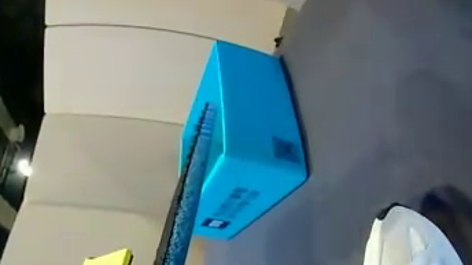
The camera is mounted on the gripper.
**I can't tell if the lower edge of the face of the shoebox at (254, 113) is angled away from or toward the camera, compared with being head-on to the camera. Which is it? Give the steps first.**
Normal (right, down, forward): [0.38, -0.59, -0.72]
Result: toward

